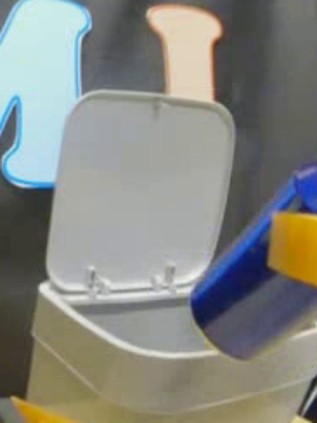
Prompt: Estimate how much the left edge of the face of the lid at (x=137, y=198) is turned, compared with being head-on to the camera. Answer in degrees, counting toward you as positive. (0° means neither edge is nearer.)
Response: 32

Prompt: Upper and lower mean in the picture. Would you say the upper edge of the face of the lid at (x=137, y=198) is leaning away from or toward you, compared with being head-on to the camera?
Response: toward

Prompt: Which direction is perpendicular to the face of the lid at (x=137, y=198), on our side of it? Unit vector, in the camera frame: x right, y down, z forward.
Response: x=0.56, y=0.17, z=-0.81

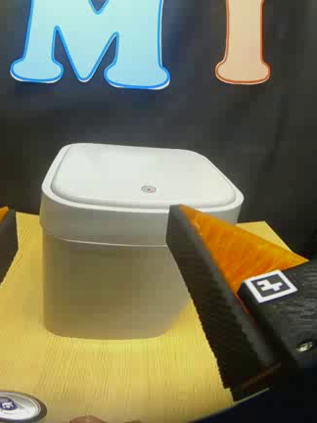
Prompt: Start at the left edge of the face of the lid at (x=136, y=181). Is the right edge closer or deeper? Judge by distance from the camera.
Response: deeper

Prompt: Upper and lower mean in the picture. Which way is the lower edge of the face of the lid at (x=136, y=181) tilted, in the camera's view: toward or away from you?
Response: toward

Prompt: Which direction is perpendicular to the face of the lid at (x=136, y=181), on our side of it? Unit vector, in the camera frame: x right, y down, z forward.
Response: x=0.16, y=-0.85, z=-0.50

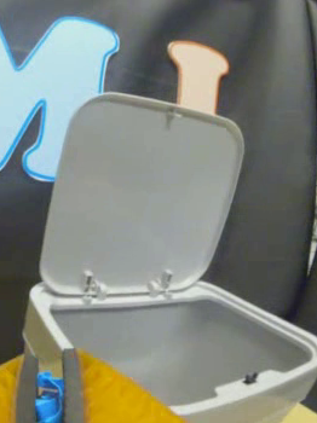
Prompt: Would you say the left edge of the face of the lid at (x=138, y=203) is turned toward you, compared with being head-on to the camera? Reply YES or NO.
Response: YES

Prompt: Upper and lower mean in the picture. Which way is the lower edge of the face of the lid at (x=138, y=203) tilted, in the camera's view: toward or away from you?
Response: away

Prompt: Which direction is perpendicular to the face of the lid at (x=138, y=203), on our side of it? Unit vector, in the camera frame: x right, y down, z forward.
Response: x=0.55, y=0.26, z=-0.79

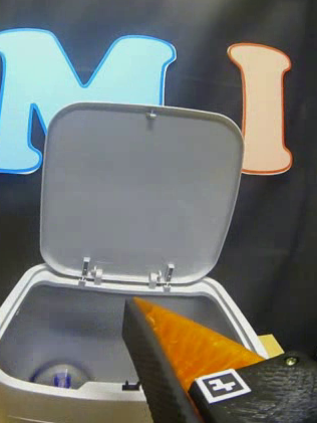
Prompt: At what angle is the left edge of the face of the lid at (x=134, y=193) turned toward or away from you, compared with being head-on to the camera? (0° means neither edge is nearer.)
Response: toward by 7 degrees

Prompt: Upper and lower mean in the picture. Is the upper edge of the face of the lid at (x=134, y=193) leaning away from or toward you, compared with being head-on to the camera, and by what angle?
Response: toward by 17 degrees

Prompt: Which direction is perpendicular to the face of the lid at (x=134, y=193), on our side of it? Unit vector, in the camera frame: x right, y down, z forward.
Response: x=0.19, y=0.35, z=-0.92

